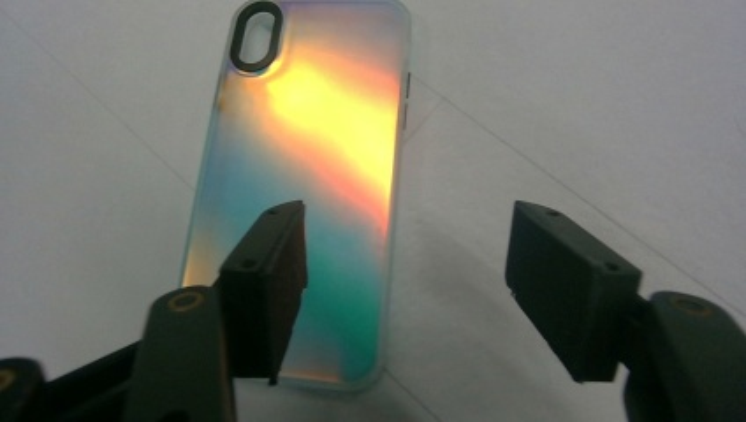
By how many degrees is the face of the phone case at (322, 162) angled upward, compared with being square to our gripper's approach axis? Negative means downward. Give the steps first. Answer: Normal (right, down, forward): [-0.10, -0.20, -0.97]
Fingers: [-0.01, -0.31, 0.95]
Result: 30
